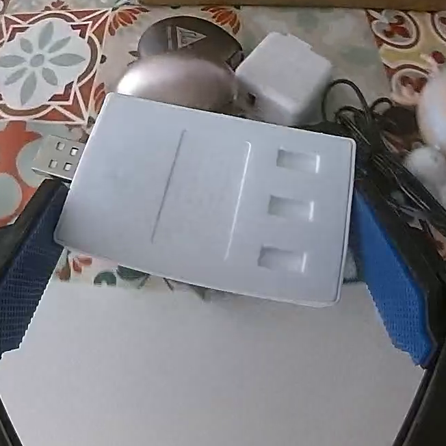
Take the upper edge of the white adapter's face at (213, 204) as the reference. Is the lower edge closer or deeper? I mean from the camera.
closer
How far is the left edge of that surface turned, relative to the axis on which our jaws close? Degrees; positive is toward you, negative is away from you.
-2
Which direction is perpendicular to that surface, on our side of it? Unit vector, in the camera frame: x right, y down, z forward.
x=0.02, y=-0.23, z=-0.97
